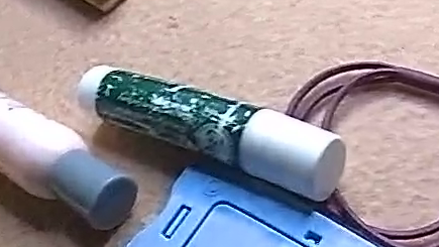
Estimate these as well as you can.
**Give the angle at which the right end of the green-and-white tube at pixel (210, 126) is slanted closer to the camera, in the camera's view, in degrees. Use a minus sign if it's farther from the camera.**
34

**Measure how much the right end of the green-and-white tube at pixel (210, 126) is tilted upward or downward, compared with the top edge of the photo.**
20 deg downward.

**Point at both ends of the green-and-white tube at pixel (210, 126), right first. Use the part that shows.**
(339, 179) and (78, 84)

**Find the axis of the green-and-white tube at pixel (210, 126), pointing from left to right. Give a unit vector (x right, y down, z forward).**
x=0.80, y=0.28, z=-0.53

